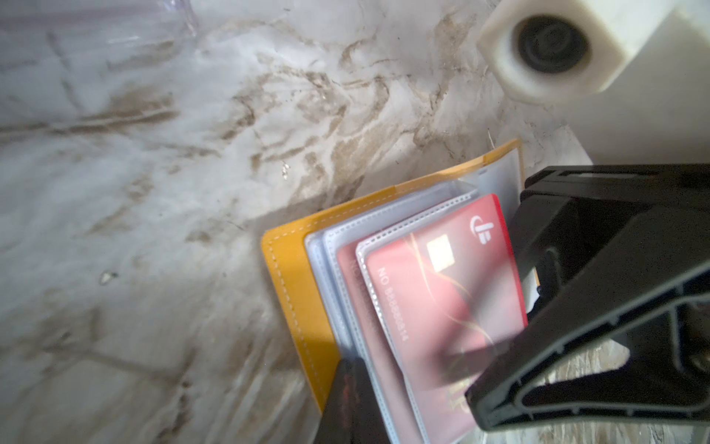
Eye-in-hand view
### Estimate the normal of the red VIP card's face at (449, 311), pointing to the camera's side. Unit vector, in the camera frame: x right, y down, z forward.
[0.21, 0.07, -0.97]

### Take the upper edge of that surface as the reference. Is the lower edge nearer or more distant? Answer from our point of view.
more distant

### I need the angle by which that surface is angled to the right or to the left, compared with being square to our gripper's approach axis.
to the right by 11°

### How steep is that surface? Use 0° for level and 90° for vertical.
22°

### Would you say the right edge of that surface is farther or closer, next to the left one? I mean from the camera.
farther

